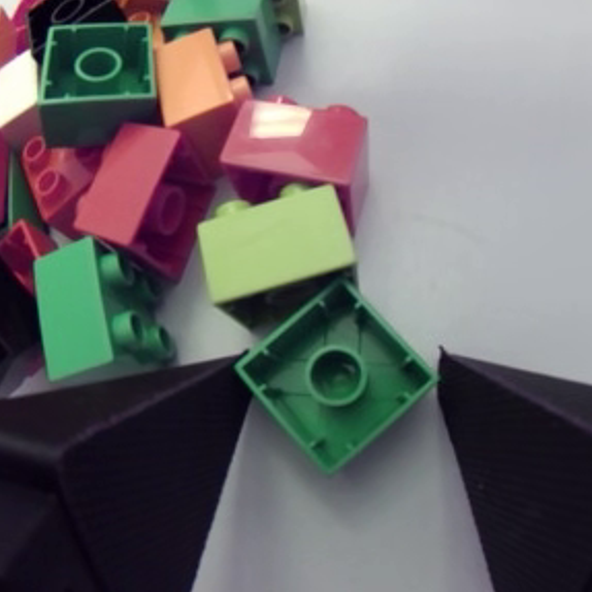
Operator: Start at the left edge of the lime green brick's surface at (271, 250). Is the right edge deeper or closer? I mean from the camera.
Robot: closer
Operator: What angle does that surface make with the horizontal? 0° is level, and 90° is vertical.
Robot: 1 deg
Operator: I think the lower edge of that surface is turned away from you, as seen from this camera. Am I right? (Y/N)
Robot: N
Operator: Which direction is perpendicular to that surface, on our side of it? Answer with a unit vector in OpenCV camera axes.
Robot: (-0.15, -0.22, -0.96)
